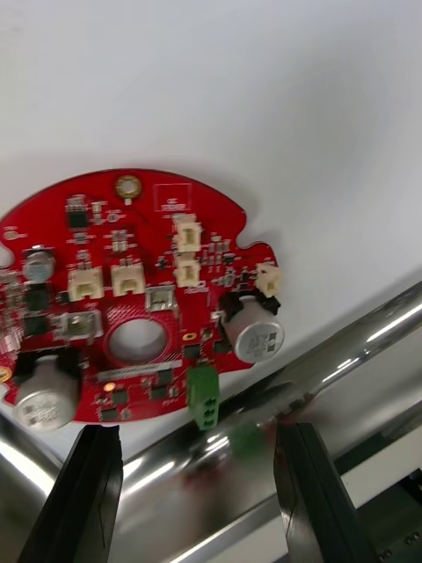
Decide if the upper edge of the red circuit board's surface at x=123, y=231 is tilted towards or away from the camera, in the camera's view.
towards
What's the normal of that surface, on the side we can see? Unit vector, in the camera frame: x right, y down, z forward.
(0.28, 0.49, -0.83)
